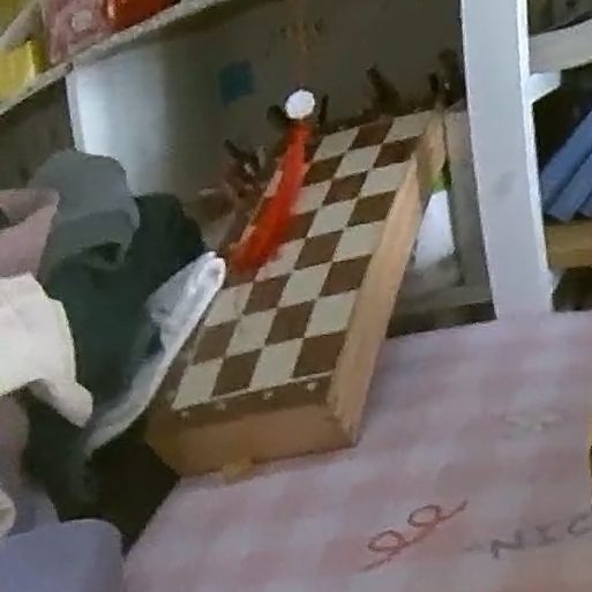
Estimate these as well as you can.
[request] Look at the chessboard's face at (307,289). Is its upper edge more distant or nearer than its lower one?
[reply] more distant
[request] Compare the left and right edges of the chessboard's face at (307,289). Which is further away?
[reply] left
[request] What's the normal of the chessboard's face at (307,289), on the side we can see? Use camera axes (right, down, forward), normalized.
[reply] x=-0.43, y=-0.68, z=-0.59
